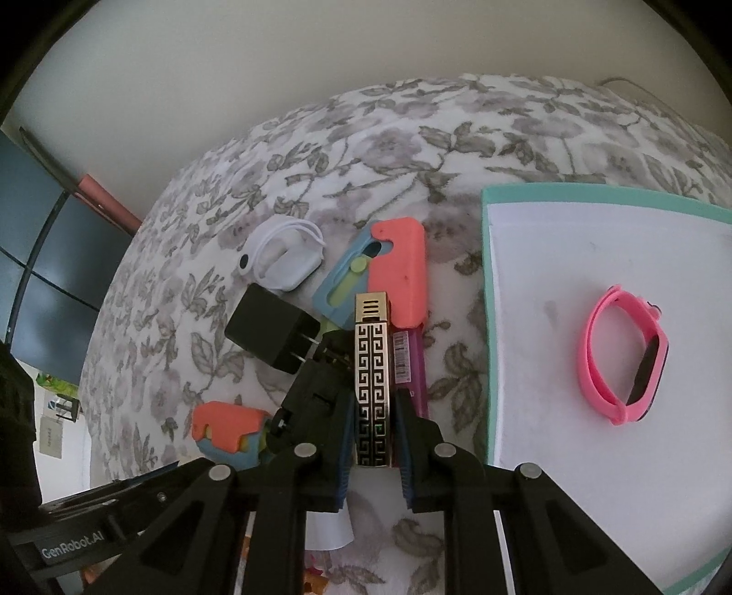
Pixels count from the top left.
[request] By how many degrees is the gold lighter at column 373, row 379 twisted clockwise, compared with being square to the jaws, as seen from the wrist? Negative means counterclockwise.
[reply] -2
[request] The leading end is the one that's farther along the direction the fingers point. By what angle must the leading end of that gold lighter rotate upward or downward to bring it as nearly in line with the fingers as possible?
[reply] Turn it downward by 55 degrees
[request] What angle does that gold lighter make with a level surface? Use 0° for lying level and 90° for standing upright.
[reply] 3 degrees
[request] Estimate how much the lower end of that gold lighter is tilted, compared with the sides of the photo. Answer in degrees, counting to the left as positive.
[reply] -1
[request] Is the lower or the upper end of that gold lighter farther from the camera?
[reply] The upper end
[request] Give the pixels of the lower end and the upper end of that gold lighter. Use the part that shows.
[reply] column 375, row 466 and column 371, row 292
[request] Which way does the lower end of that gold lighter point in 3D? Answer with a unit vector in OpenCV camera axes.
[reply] (0.01, 0.91, -0.42)
